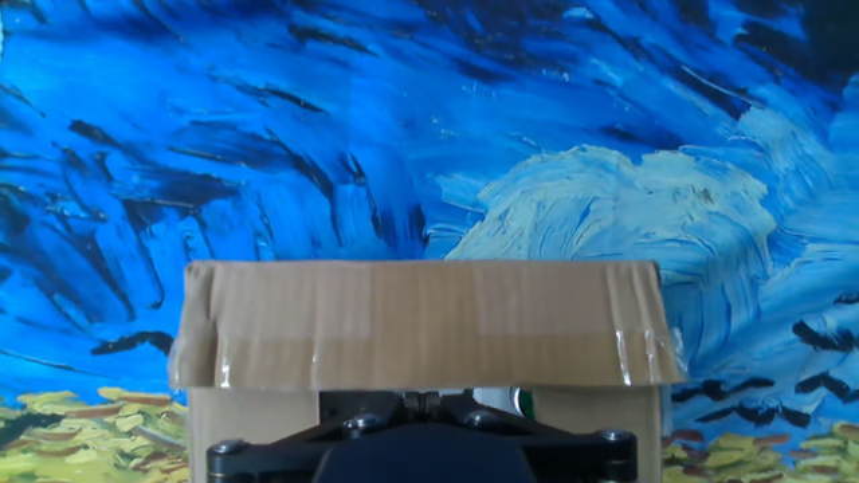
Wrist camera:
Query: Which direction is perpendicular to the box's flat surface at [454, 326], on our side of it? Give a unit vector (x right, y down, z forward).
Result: x=-0.01, y=-0.45, z=-0.89
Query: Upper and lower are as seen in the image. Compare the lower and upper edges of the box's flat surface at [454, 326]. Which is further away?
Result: Upper
